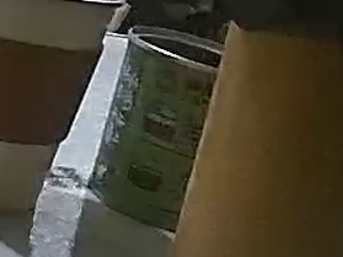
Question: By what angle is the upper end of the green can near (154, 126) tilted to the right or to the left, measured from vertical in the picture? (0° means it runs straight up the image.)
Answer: right by 13°

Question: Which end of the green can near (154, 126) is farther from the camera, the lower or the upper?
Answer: lower

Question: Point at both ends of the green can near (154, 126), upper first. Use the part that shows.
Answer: (176, 32) and (132, 221)

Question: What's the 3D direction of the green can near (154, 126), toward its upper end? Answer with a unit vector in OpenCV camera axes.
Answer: [0.23, -0.95, -0.20]

